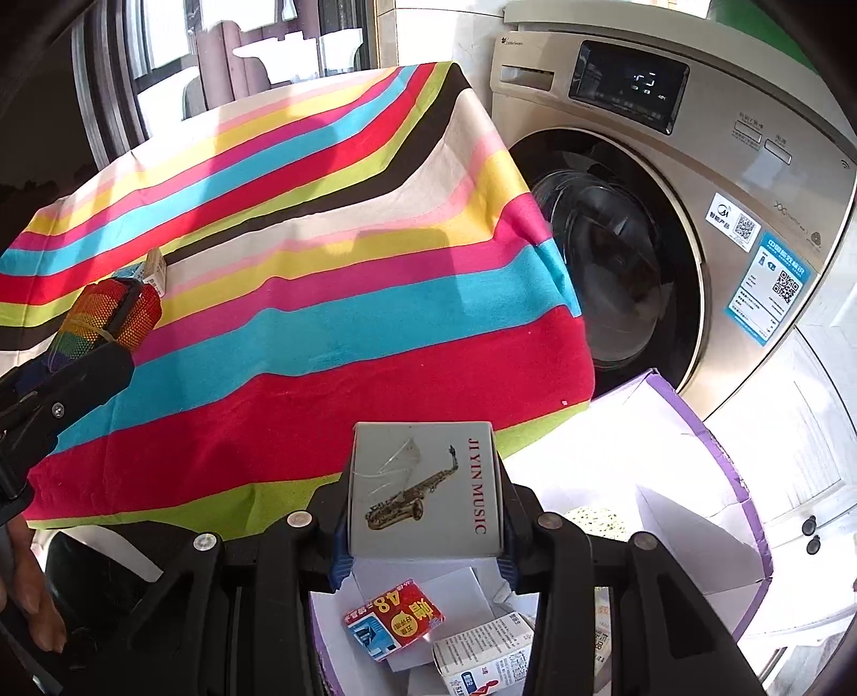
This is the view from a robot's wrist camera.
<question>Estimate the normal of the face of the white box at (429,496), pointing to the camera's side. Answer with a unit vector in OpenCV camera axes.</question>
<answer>x=-0.04, y=-0.66, z=-0.75</answer>
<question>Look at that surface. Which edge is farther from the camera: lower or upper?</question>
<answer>The upper edge</answer>
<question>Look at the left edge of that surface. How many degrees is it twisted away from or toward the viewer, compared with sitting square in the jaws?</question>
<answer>Away from the viewer by 4 deg</answer>
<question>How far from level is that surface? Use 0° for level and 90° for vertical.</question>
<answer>1 deg</answer>
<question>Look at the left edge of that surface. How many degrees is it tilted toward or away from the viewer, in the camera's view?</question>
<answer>Away from the viewer by 2 deg</answer>
